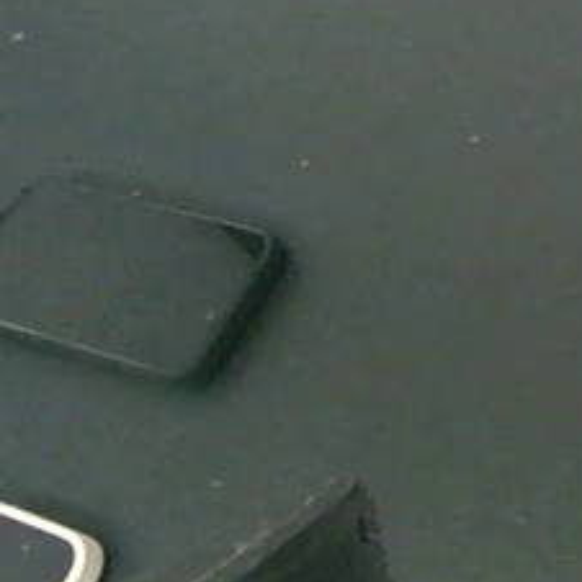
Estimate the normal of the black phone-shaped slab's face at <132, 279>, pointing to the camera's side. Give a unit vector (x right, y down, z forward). (-0.52, -0.46, -0.72)
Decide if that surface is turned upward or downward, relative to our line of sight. Up.
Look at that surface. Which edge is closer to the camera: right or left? Right.
